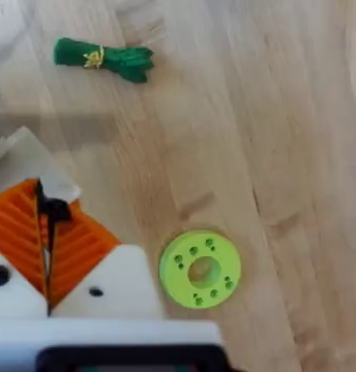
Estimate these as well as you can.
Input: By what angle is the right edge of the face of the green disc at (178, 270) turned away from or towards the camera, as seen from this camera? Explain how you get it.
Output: Normal (right, down, forward): (0.40, 0.16, -0.90)
Result: Away by 25 degrees.
